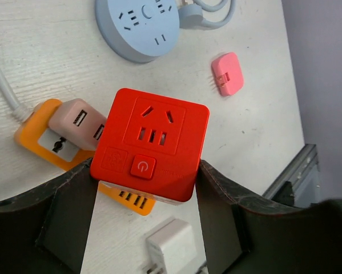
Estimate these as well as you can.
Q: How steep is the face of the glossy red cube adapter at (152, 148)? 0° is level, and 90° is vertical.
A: 42 degrees
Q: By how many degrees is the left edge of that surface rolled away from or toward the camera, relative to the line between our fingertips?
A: 0 degrees
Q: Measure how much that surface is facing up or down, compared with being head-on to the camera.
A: 15 degrees up
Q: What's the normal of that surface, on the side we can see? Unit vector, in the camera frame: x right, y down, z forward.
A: x=0.05, y=-0.31, z=-0.95
